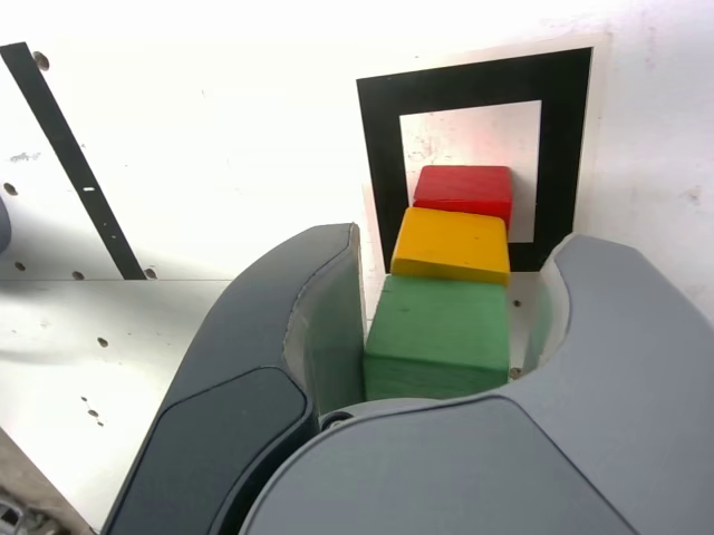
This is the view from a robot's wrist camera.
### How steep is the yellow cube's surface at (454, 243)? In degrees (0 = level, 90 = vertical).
89 degrees

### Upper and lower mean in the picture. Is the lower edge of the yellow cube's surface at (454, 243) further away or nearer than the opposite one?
nearer

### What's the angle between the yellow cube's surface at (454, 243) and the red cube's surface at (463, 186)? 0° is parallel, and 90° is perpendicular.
3 degrees

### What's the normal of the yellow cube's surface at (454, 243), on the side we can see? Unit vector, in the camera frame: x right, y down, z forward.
[-0.02, -0.82, -0.57]

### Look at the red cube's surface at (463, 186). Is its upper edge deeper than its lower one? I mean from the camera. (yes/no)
yes

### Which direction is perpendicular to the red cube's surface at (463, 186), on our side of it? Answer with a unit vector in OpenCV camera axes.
[-0.07, -0.84, -0.54]

